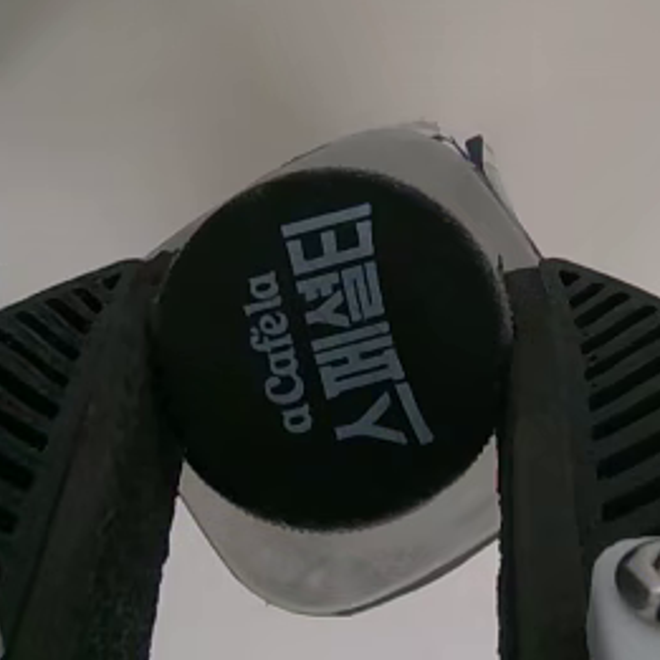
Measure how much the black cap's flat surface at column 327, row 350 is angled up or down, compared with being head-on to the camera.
Down by 7°
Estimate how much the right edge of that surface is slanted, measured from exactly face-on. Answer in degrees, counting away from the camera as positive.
-8
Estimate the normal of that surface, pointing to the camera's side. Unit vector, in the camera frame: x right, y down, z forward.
(-0.14, 0.09, -0.99)
